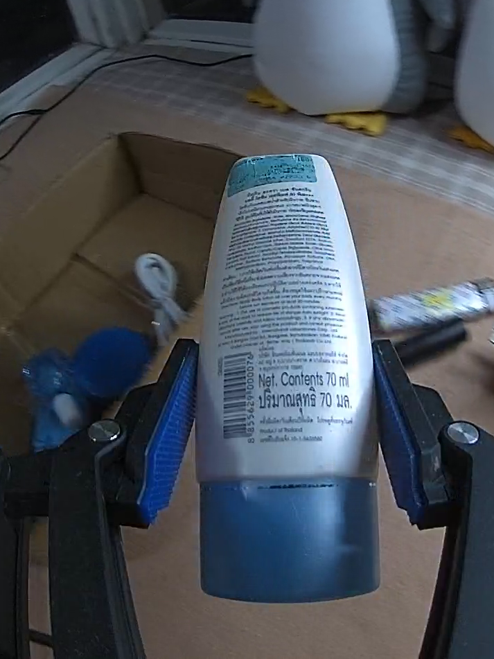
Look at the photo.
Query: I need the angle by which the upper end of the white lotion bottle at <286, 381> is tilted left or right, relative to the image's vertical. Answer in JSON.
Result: {"direction": "left", "degrees": 1}
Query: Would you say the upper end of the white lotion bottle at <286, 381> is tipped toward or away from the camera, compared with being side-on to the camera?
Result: Away.
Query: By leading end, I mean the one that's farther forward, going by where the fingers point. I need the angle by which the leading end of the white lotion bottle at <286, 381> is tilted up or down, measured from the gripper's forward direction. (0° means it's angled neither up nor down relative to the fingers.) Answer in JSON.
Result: {"direction": "up", "degrees": 41}
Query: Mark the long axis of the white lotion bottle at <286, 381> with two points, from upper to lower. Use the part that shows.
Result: <283, 155> and <288, 602>
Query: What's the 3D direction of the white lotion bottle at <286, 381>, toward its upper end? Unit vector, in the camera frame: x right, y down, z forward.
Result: [0.03, -0.92, 0.38]
